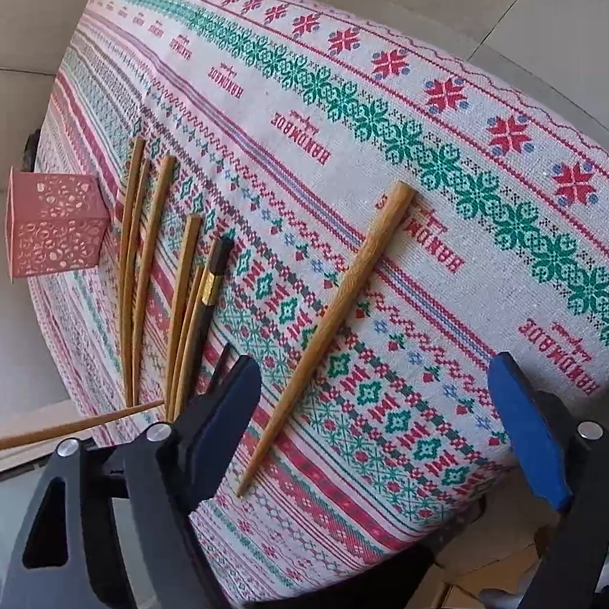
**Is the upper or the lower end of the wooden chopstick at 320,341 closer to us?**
upper

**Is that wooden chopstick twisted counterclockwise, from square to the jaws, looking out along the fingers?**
no

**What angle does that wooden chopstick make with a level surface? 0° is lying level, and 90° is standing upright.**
1 degree

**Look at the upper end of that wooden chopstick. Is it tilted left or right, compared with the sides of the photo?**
right

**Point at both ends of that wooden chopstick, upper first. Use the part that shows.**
407,185 and 237,495

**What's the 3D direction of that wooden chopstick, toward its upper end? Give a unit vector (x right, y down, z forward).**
(0.39, -0.78, -0.50)

